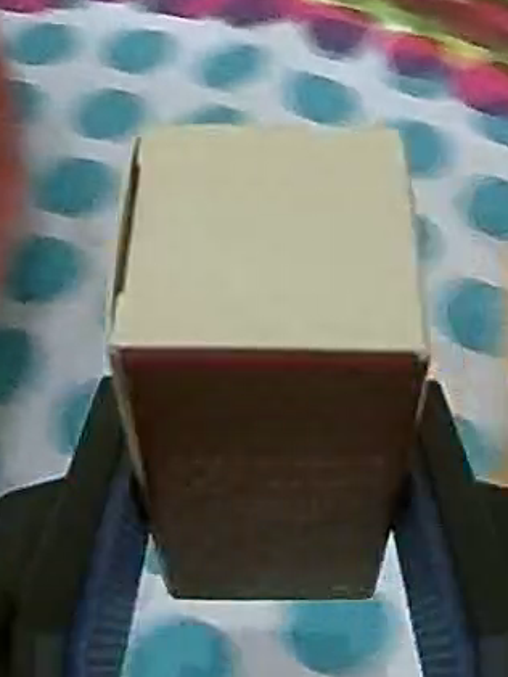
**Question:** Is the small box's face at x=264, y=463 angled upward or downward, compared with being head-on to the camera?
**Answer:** Down

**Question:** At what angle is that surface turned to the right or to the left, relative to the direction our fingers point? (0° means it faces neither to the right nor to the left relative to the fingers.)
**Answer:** 0°

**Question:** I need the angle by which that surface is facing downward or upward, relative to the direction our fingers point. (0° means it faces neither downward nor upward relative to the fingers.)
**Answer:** Down by 27°

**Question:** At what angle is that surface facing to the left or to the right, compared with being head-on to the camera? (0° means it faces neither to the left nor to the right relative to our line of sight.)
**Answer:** 0°

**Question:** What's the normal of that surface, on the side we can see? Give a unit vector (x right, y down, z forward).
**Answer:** x=-0.01, y=0.80, z=-0.59

